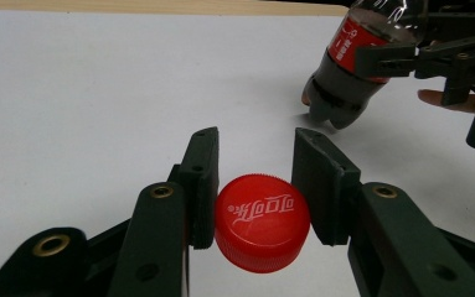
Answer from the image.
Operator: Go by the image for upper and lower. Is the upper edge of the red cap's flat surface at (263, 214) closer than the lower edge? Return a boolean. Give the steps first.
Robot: Normal (right, down, forward): x=0.01, y=-0.66, z=-0.75
Result: false
